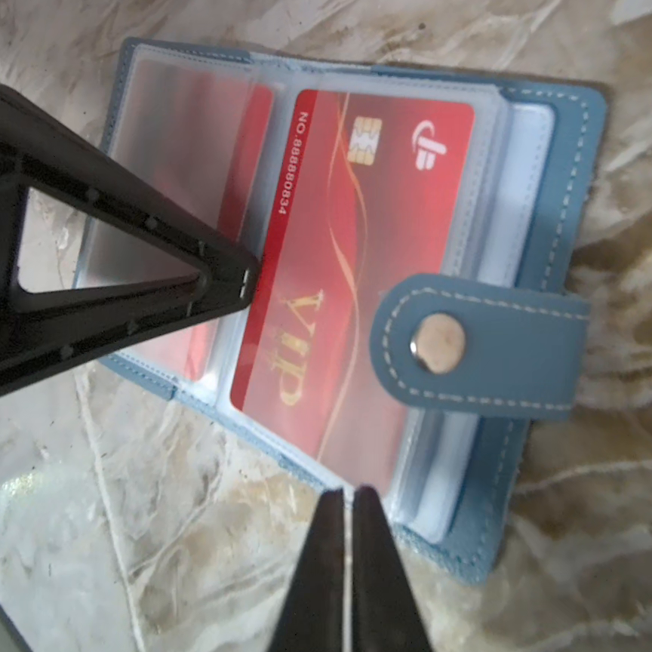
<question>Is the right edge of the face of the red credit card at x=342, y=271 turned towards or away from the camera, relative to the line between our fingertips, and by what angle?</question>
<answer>towards by 31°</answer>
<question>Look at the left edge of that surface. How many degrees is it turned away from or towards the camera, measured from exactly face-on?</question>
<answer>away by 31°</answer>
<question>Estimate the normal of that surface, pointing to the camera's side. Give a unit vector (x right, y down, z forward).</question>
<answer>x=-0.55, y=0.07, z=-0.83</answer>
